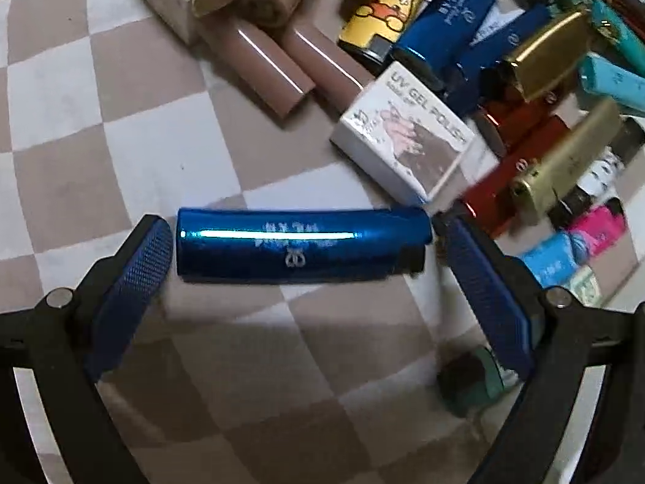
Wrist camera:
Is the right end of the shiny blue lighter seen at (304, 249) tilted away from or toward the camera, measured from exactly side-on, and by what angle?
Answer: 7 degrees away from the camera
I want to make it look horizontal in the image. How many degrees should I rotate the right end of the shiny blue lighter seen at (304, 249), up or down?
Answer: turn it 1 degree down
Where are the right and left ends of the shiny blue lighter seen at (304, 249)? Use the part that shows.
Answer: (433, 241) and (175, 246)
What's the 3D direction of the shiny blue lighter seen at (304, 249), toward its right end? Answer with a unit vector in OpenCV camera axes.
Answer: [0.99, -0.03, 0.15]
